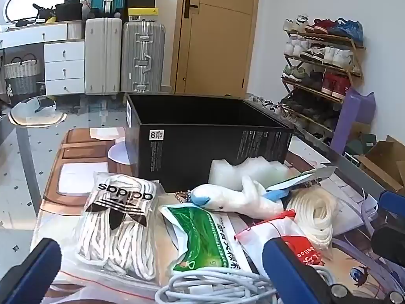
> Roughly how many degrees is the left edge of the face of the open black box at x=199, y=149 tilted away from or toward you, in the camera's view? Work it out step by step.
Normal (right, down, forward): [0.37, 0.44, -0.82]
Result: Toward me by 24°
